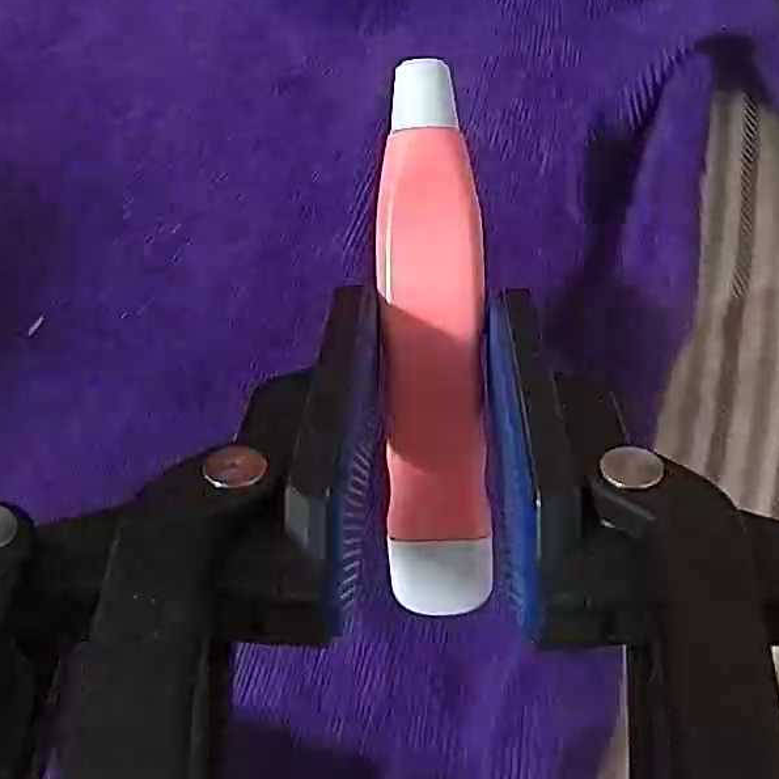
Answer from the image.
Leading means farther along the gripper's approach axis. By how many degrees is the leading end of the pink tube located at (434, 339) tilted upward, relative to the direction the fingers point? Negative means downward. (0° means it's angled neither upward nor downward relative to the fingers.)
49
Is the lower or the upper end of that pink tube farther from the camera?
Upper.
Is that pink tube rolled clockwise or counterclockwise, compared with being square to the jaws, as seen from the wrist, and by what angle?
CCW by 3 degrees.
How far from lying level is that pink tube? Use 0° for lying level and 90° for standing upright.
4 degrees.
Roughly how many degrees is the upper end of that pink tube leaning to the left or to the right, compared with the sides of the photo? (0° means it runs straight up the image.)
Left by 2 degrees.
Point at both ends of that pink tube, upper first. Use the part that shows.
(425, 59) and (443, 616)
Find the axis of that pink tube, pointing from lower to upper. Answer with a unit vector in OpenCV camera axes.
(-0.02, -0.99, 0.11)
